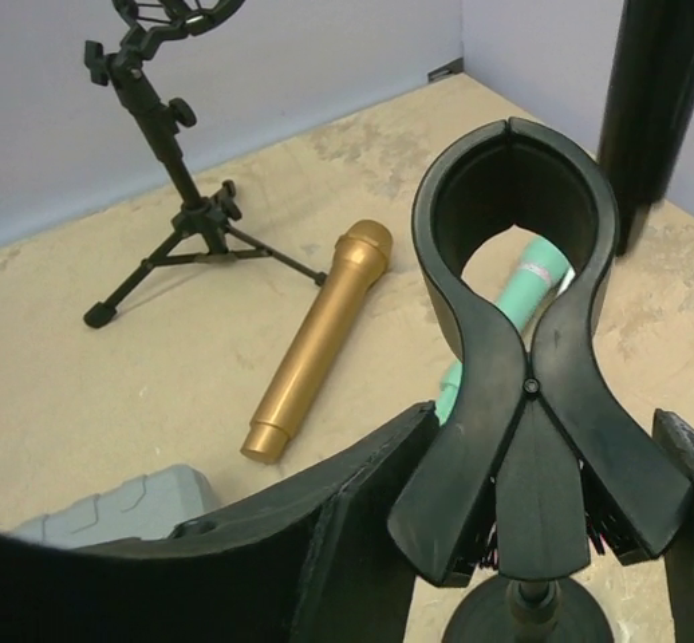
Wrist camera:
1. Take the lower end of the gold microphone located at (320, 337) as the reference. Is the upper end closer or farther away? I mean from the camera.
Farther away
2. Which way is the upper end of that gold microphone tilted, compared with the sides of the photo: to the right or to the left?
Right
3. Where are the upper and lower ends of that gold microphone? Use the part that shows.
(380, 224) and (255, 460)
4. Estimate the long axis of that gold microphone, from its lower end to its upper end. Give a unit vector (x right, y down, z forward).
x=0.38, y=-0.79, z=0.49
